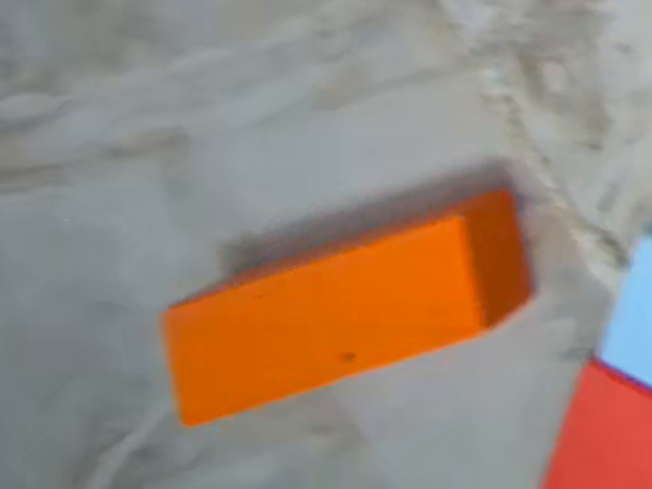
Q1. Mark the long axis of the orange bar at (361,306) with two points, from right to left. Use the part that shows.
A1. (529,252) and (158,372)

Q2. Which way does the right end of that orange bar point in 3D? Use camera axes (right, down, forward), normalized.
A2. (0.60, -0.11, -0.79)

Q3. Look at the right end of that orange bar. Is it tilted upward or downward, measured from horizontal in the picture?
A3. upward

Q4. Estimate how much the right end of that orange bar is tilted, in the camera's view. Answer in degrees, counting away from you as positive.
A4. -52

